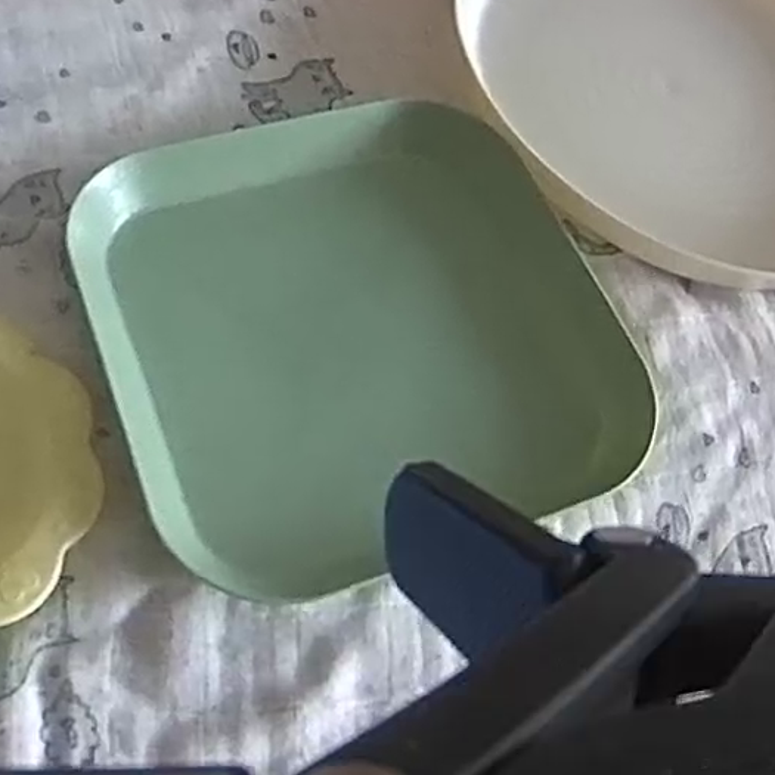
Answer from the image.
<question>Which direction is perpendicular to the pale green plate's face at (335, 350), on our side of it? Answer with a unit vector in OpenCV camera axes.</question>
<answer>[0.21, -0.47, -0.86]</answer>
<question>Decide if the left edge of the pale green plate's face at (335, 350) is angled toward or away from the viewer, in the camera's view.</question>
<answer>Toward</answer>
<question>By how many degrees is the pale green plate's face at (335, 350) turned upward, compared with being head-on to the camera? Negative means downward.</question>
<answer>31</answer>
